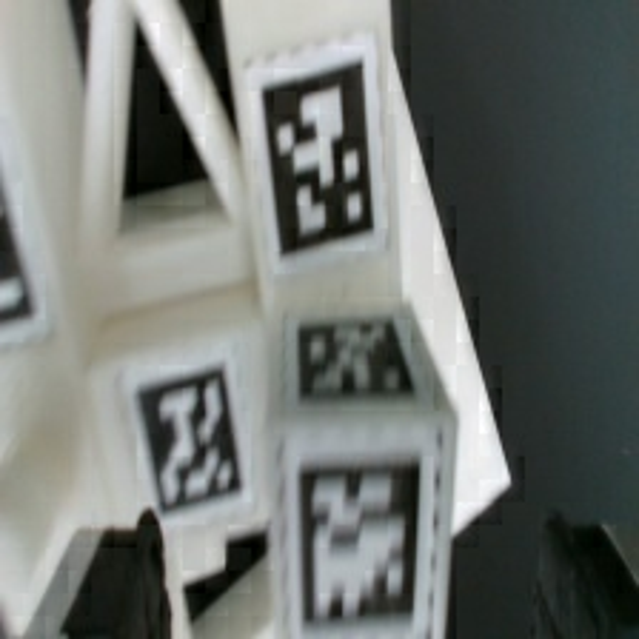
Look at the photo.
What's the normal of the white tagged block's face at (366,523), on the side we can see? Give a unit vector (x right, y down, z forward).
[0.05, 0.40, -0.92]
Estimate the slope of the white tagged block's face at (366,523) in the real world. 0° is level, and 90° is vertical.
1°.
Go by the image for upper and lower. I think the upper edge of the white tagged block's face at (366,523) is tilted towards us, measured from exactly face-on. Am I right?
Yes.
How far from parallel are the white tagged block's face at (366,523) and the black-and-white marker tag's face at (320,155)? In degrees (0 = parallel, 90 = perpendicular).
1°.
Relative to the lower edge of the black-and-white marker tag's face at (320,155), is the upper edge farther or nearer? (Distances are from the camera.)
Nearer.
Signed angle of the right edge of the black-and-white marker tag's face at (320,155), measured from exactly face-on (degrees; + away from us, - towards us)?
3
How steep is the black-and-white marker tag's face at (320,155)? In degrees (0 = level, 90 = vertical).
1°.
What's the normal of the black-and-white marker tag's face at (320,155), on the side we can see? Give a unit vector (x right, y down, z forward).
[0.05, 0.39, -0.92]
